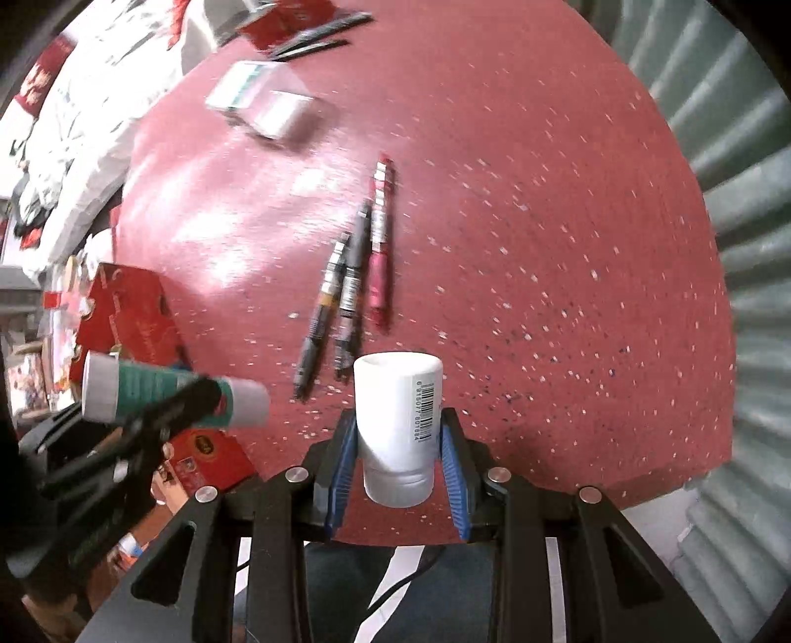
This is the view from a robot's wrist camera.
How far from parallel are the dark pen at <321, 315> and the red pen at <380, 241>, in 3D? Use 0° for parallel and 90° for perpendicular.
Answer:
15°
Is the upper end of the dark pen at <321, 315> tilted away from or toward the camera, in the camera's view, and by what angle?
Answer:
Toward the camera by 3°
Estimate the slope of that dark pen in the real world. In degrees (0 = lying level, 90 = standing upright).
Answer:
3°
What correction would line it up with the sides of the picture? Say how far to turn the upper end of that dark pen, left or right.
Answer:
Turn it left by 16°
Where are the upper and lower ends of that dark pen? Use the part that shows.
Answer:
<347, 232> and <300, 399>
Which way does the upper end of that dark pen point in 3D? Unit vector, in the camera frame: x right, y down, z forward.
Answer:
(0.29, -0.96, -0.01)
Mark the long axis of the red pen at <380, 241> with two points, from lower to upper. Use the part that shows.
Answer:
<377, 328> and <384, 155>
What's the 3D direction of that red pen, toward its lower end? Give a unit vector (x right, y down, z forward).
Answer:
(-0.03, 1.00, -0.05)
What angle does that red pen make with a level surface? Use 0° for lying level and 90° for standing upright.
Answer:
2°
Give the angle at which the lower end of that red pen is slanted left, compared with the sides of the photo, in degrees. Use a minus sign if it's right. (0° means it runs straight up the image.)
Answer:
2
